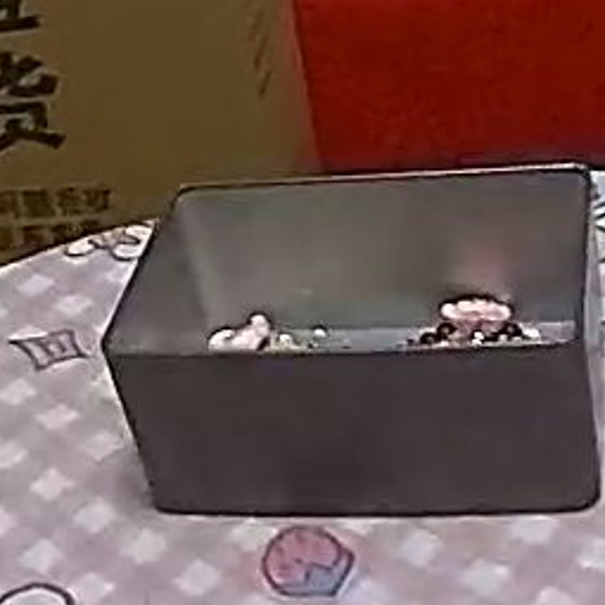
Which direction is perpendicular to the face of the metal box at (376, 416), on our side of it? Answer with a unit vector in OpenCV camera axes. (-0.17, 0.60, -0.78)
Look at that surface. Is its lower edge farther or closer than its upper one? farther
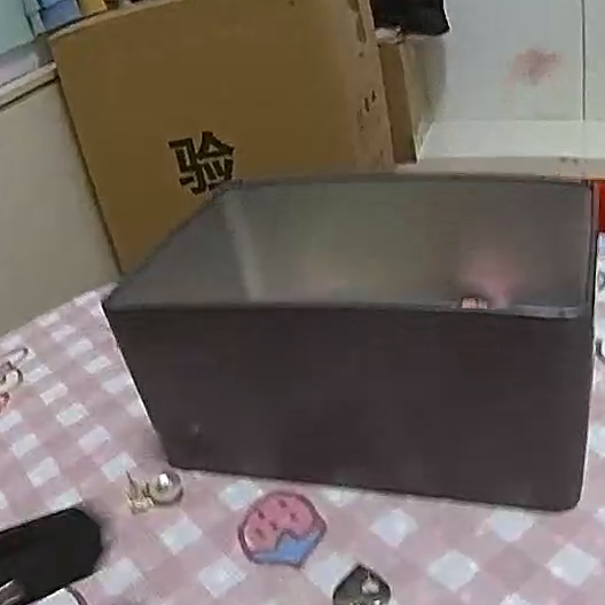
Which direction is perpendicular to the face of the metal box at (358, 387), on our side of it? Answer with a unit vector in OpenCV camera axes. (-0.34, 0.52, -0.79)
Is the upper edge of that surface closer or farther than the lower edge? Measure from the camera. closer
